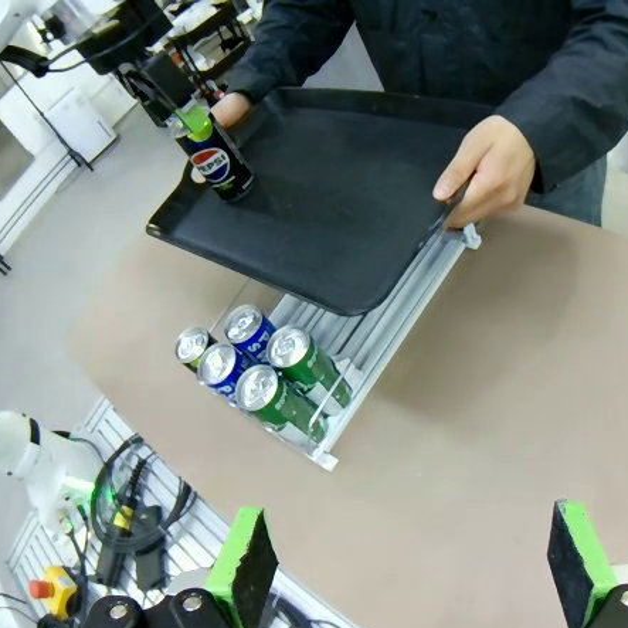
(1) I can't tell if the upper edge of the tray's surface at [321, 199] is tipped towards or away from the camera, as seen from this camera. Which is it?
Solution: away from the camera
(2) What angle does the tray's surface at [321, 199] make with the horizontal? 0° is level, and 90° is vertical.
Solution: 3°
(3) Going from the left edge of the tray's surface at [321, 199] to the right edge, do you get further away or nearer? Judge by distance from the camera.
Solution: nearer
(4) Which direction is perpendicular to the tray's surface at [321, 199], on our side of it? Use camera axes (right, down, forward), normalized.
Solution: x=-0.45, y=-0.52, z=-0.73
